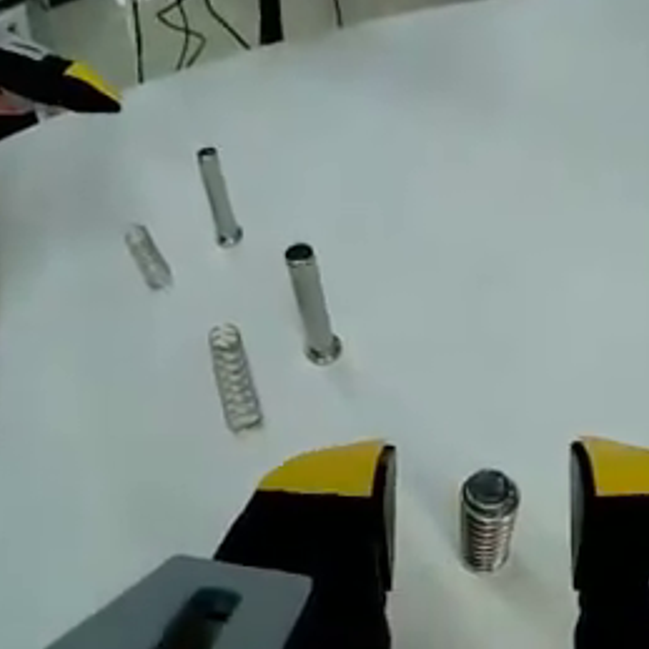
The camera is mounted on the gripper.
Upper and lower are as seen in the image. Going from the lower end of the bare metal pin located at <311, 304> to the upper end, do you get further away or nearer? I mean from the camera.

Nearer.

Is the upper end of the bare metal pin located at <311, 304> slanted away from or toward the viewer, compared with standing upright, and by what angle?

0°.

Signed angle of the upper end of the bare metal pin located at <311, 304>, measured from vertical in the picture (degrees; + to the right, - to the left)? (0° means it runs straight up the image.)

-14

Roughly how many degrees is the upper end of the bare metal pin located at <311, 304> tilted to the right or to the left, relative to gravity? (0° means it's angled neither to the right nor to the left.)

1° right.

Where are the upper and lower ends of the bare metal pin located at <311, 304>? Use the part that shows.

<297, 244> and <327, 363>

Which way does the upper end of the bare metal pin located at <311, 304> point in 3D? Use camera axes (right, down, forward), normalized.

[-0.16, -0.68, -0.72]

